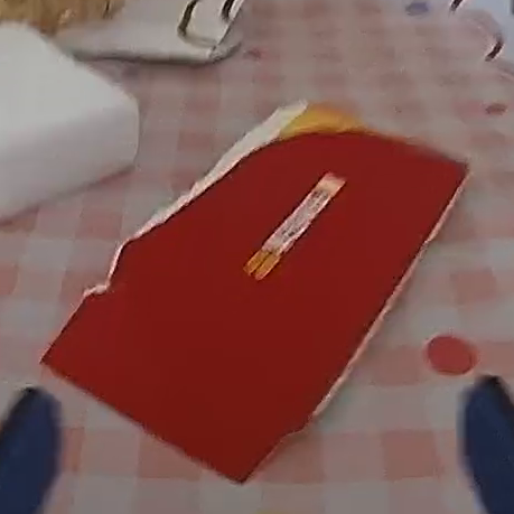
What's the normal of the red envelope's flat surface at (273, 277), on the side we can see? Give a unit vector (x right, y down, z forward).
[0.01, -0.68, -0.73]
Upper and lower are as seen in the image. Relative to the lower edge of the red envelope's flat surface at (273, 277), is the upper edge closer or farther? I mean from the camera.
farther
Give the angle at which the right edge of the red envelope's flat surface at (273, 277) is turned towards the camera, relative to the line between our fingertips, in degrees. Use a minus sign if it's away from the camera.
-1
